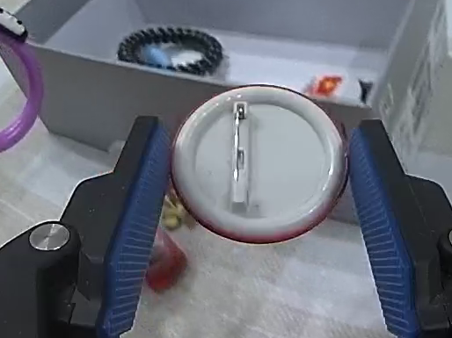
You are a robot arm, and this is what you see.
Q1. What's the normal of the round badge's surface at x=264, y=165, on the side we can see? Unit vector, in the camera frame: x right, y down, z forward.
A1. [0.01, -0.38, -0.92]

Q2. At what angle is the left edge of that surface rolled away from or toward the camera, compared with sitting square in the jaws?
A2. 4 degrees toward the camera

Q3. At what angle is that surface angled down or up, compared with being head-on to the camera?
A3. 23 degrees up

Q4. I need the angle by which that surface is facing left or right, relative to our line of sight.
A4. 4 degrees right

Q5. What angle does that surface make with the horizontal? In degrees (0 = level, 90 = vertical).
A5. 24 degrees

